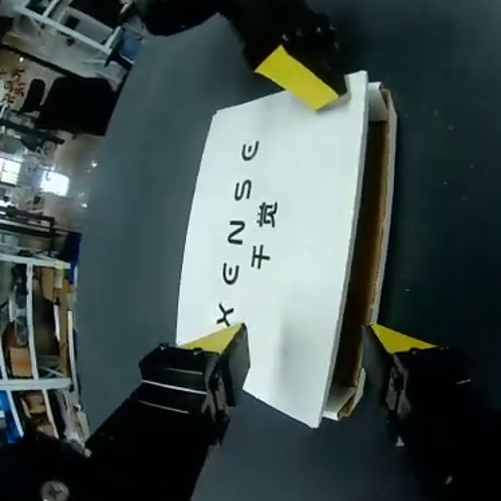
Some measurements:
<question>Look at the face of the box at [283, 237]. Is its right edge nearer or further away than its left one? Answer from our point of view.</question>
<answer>Nearer.</answer>
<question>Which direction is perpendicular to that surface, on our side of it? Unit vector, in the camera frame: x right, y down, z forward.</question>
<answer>(-0.69, -0.10, -0.72)</answer>
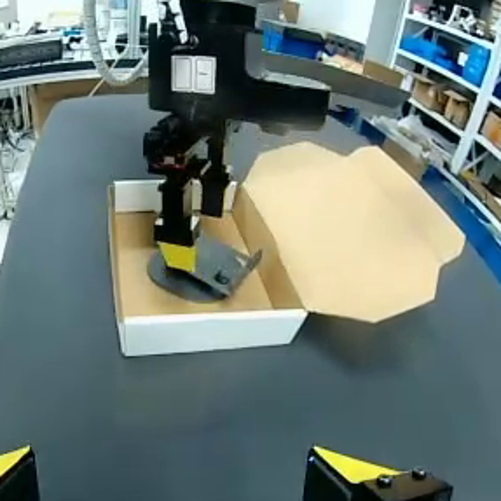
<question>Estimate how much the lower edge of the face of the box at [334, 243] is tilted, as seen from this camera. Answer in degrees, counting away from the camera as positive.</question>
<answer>-41</answer>
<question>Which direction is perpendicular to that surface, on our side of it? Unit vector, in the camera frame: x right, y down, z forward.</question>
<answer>(-0.13, -0.64, -0.76)</answer>
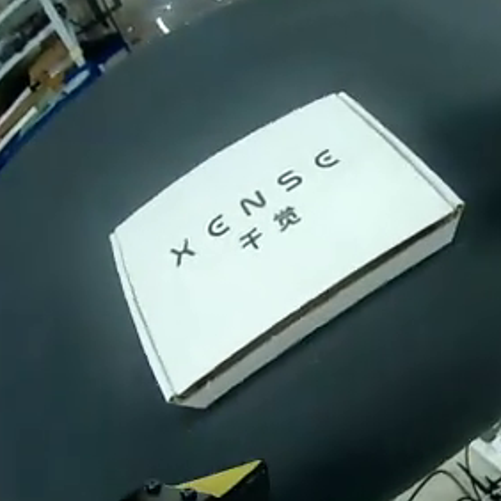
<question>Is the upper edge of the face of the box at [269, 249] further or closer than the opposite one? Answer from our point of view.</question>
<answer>Further.</answer>
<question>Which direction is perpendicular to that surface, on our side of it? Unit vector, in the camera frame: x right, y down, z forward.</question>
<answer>(-0.31, -0.49, -0.82)</answer>
